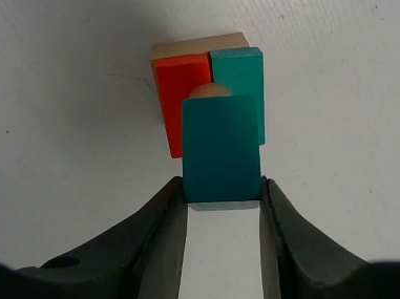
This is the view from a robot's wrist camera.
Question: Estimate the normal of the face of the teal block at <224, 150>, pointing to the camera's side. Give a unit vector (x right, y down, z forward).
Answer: [-0.12, -0.12, -0.99]

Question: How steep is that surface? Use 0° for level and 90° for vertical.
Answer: 38 deg

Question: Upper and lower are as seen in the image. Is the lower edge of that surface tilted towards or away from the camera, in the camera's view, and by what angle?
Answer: 7 deg towards

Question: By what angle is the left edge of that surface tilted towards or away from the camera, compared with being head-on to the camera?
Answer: 3 deg away

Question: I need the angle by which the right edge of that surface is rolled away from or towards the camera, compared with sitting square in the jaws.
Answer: 1 deg towards

